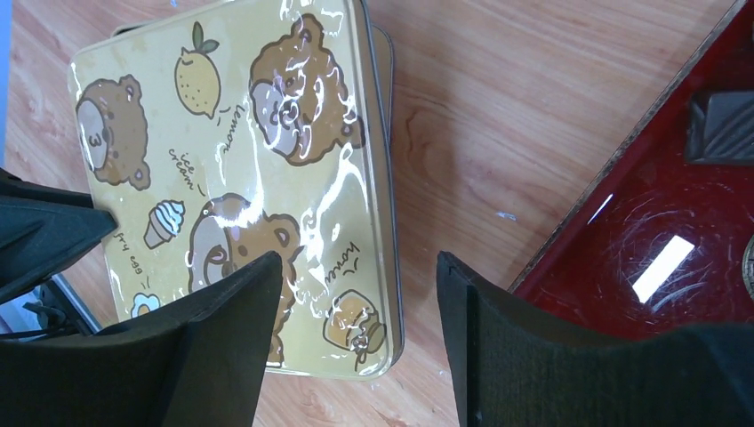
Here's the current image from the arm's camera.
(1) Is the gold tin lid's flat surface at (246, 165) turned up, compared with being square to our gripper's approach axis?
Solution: yes
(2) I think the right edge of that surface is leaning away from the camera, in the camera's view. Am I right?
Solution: no
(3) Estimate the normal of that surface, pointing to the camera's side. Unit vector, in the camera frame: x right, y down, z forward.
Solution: (-0.39, 0.17, -0.91)
